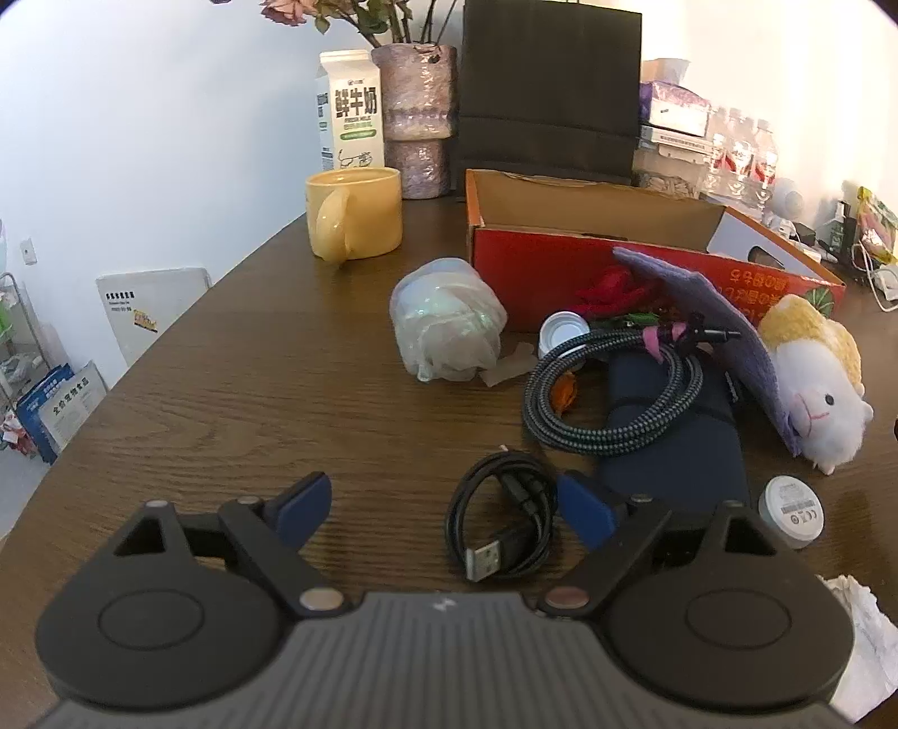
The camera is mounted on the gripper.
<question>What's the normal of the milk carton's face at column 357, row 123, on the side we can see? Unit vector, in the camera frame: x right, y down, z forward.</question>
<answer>(0.51, 0.49, -0.71)</answer>
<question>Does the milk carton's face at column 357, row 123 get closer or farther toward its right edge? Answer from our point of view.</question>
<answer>farther</answer>
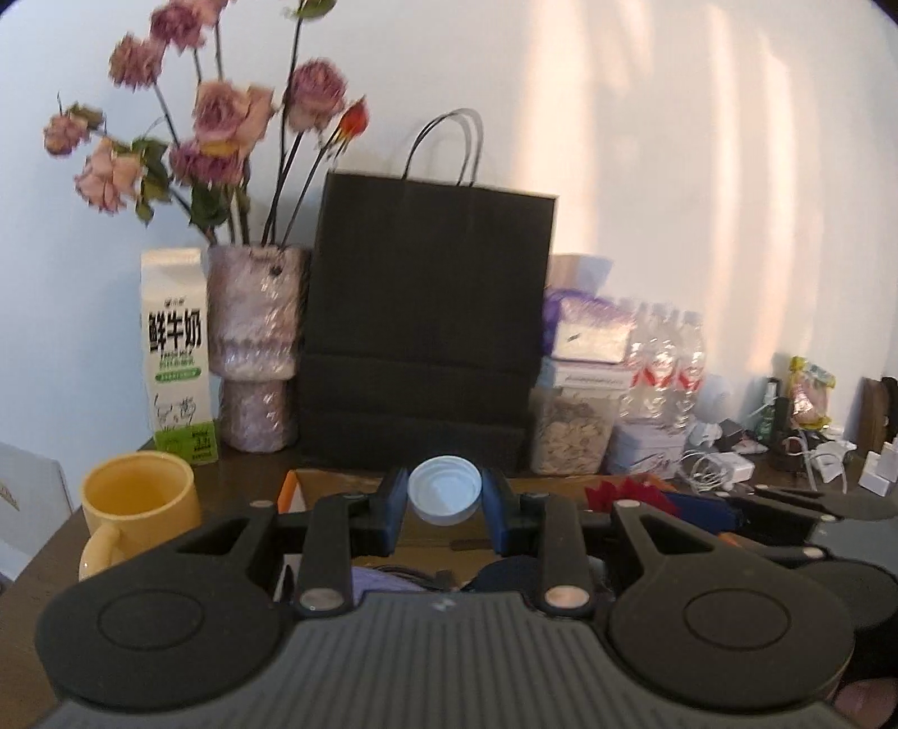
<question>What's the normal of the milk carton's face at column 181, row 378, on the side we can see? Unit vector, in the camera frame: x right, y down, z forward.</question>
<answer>(0.69, 0.24, -0.68)</answer>
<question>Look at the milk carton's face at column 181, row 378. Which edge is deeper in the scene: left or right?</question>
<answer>the right edge</answer>
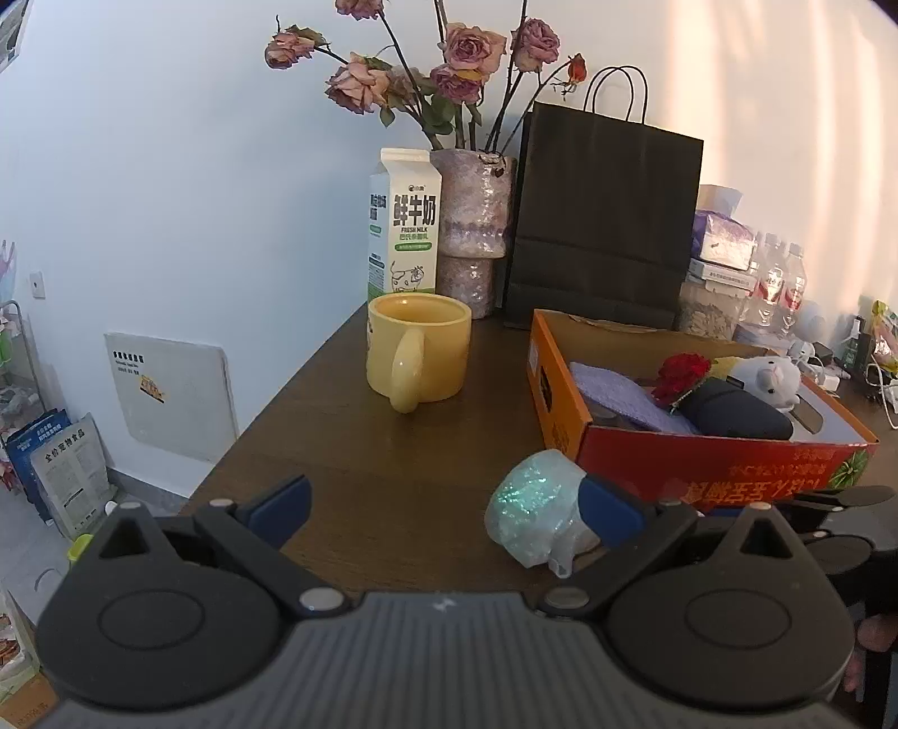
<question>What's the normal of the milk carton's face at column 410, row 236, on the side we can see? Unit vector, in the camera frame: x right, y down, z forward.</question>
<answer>(0.49, 0.39, -0.78)</answer>
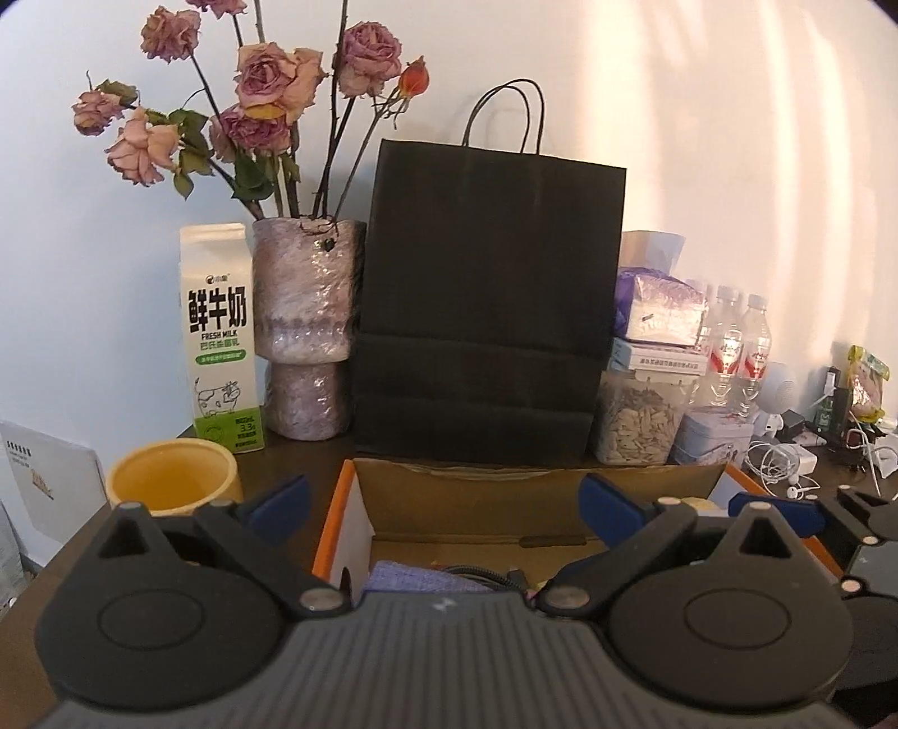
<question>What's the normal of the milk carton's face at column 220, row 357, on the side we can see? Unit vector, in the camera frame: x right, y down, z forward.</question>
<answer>(0.61, 0.26, -0.75)</answer>
